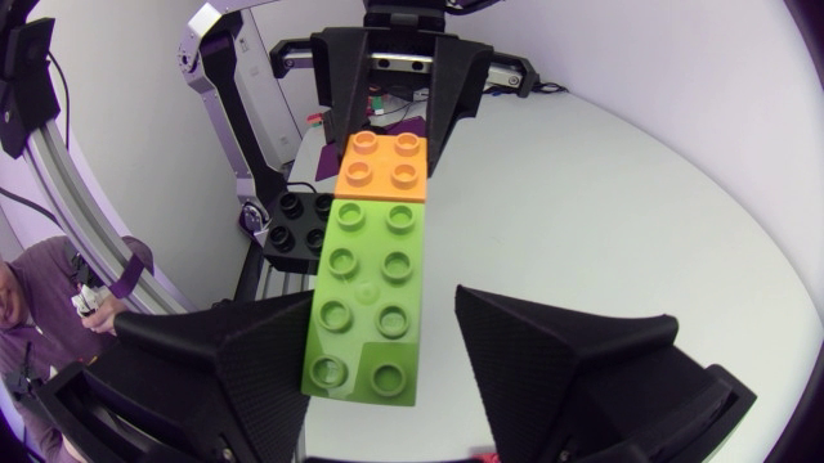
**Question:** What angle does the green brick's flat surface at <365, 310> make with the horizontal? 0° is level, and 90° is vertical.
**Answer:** 29°.

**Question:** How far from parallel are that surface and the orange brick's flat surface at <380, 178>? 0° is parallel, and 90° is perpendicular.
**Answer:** 4°.

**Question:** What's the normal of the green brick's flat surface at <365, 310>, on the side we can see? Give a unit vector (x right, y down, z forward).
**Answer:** [0.01, -0.38, -0.93]

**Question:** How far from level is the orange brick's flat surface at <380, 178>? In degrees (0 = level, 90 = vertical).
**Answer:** 29°.

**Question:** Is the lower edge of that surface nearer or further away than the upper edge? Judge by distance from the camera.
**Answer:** Nearer.

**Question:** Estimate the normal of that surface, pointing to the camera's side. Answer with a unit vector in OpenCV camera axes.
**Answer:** [0.06, -0.41, -0.91]

